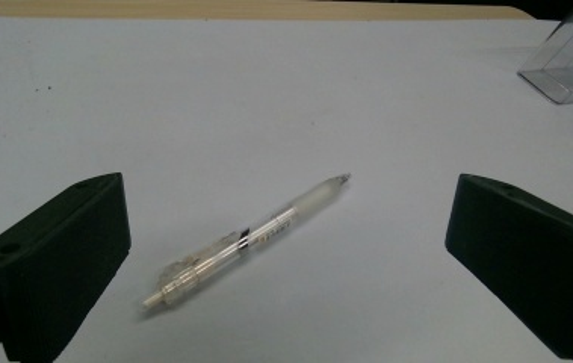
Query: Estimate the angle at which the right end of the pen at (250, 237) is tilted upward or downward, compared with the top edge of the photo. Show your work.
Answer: Ends: right (352, 178); left (140, 300)
Result: 30° up
